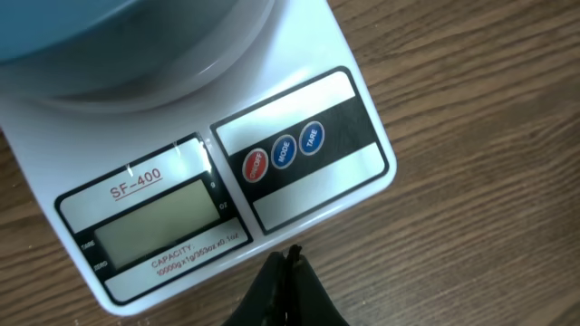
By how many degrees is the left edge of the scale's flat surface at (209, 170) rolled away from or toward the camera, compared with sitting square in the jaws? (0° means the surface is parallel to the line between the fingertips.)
toward the camera by 7°
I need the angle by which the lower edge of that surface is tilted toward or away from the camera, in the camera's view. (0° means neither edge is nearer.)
away from the camera by 5°
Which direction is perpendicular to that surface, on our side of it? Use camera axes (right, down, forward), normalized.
x=0.13, y=0.06, z=-0.99
